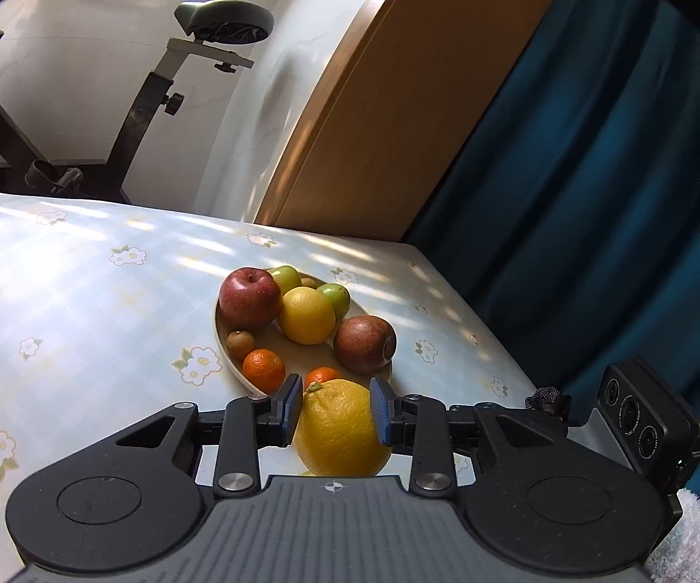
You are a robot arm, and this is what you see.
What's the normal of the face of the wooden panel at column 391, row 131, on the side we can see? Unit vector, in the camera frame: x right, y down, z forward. [0.43, 0.70, -0.57]
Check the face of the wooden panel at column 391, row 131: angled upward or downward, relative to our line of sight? Down.
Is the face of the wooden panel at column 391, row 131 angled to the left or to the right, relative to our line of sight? Right.
